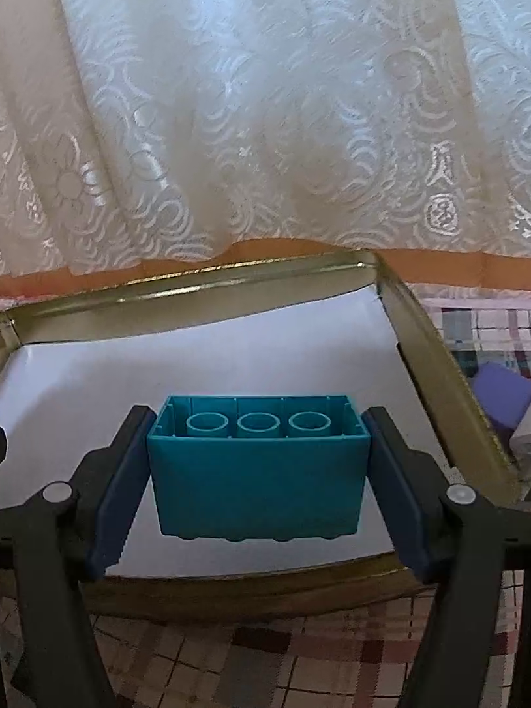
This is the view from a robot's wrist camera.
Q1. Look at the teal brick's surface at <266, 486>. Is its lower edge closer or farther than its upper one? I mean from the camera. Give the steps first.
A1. Normal (right, down, forward): [-0.01, 0.28, -0.96]
Result: farther

